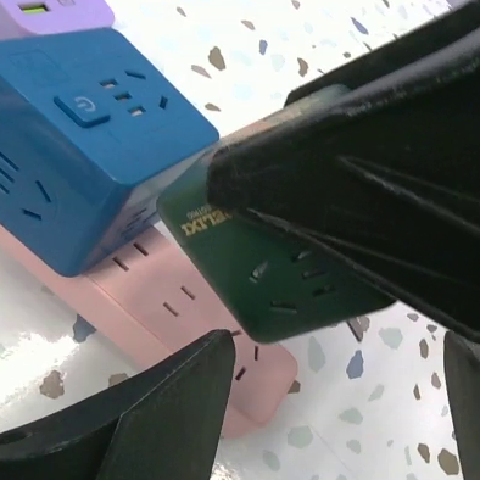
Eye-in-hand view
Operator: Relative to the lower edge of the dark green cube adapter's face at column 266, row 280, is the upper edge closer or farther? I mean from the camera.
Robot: closer
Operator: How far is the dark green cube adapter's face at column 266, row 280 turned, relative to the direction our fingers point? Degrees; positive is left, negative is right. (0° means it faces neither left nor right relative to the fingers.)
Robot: 7
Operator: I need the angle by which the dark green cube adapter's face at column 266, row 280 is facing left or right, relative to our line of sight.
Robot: 19 degrees left
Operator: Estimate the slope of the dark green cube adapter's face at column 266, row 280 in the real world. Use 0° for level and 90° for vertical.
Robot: 69 degrees
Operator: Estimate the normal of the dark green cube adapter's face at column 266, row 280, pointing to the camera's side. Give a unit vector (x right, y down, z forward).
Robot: (-0.32, 0.46, -0.83)
